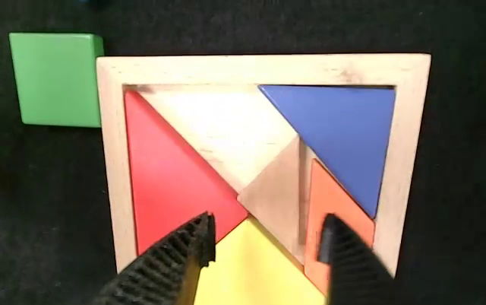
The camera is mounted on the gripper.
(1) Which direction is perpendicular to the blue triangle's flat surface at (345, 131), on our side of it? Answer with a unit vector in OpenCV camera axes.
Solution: x=-0.13, y=0.18, z=-0.97
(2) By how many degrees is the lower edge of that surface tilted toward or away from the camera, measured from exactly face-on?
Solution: 8 degrees away.
